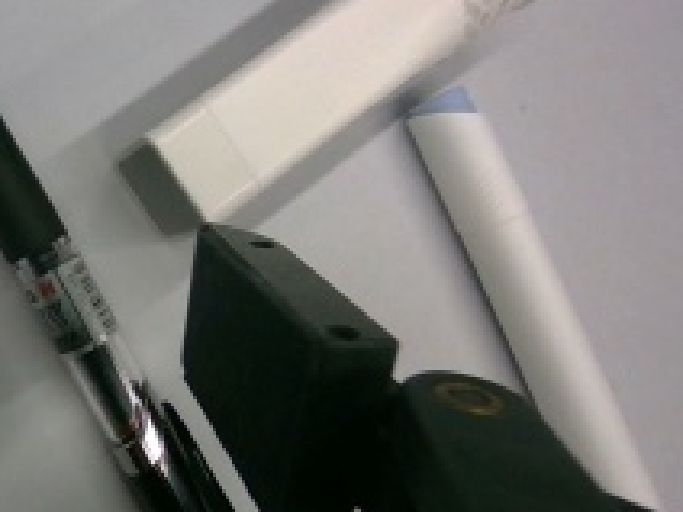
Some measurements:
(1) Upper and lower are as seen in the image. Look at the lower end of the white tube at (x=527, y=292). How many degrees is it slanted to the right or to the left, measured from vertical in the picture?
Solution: 26° to the right.
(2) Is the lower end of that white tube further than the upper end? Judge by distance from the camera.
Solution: Yes.
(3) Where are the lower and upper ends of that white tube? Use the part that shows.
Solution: (x=635, y=510) and (x=432, y=100)
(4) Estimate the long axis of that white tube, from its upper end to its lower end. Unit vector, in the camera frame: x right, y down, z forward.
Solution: [0.42, 0.89, 0.17]
